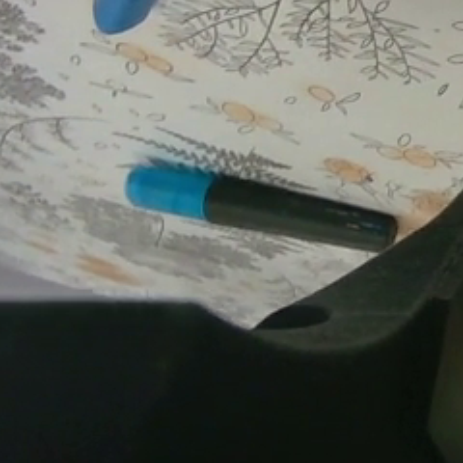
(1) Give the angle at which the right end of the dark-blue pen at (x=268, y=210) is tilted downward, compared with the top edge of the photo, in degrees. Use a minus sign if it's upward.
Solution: 12
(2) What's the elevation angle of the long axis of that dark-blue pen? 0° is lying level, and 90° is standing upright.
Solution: 3°.
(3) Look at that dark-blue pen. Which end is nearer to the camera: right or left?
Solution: Right.
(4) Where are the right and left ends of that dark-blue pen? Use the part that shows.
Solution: (x=395, y=236) and (x=127, y=182)
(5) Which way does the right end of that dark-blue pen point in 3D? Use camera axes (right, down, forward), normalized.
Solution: (0.93, 0.23, -0.29)
